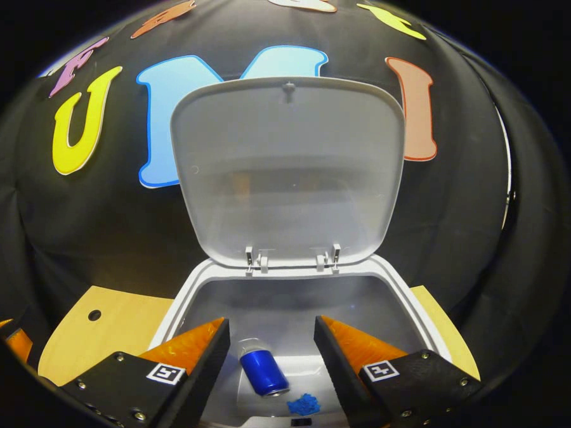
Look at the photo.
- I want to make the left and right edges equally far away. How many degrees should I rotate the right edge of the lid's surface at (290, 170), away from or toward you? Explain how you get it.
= Normal (right, down, forward): (0.01, 0.46, -0.89)
Result: turn it toward me by 2°
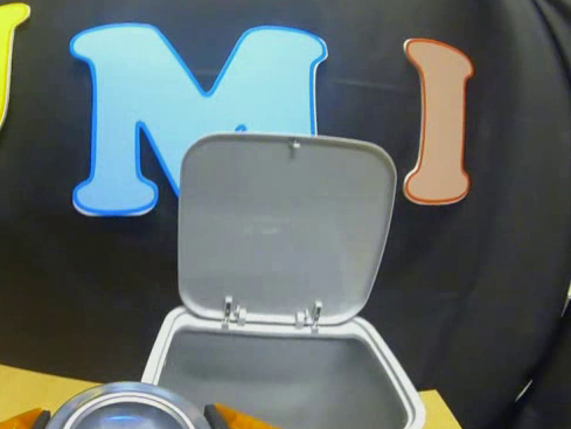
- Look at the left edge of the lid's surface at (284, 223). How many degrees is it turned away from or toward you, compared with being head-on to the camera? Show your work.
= Normal (right, down, forward): (0.12, 0.30, -0.95)
Result: toward me by 7°
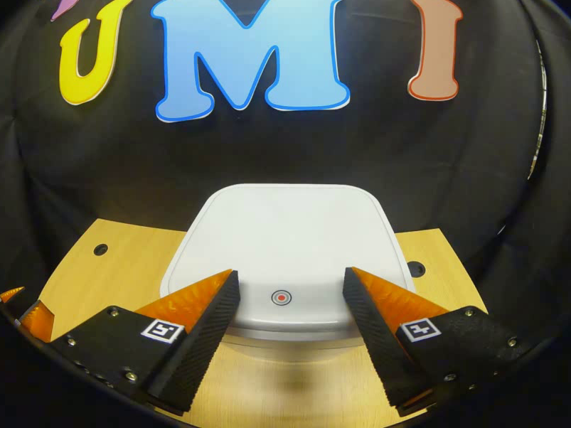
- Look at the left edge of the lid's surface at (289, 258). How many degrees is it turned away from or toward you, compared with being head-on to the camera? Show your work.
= Normal (right, down, forward): (-0.05, -0.76, -0.64)
Result: away from me by 3°
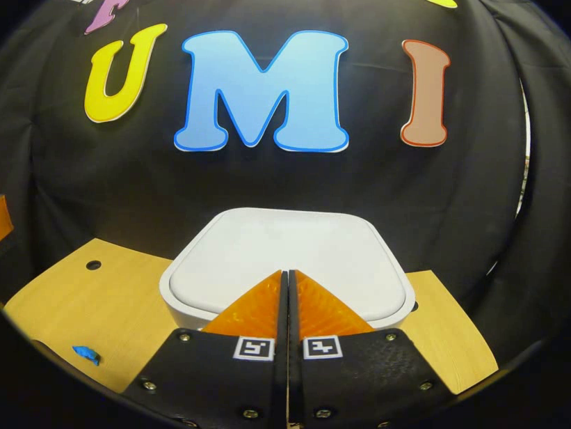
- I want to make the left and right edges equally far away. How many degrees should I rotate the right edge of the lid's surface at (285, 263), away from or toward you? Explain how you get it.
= Normal (right, down, forward): (0.04, -0.88, -0.46)
Result: turn it toward me by 4°
